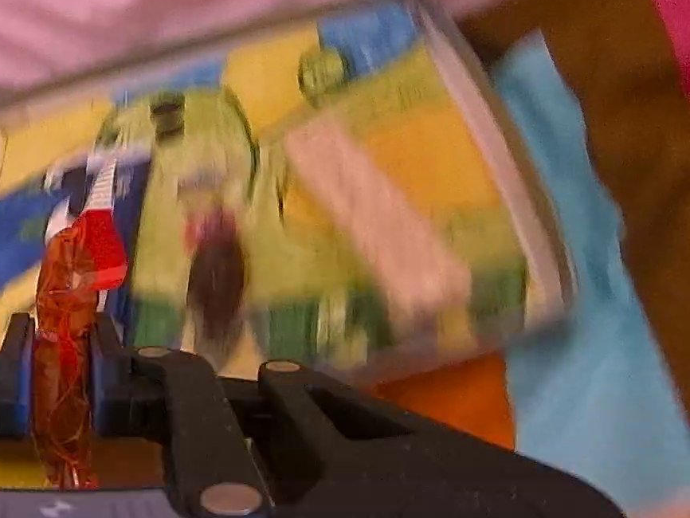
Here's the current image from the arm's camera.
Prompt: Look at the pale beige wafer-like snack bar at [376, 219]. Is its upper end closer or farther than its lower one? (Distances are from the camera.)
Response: farther

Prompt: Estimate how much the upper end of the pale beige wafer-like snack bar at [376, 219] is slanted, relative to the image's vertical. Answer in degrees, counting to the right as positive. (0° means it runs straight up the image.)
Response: -38

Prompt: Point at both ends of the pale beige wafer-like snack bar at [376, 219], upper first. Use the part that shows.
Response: [297, 123] and [449, 318]

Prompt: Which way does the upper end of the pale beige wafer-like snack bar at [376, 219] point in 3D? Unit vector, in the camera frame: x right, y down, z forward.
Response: (-0.47, -0.66, 0.59)

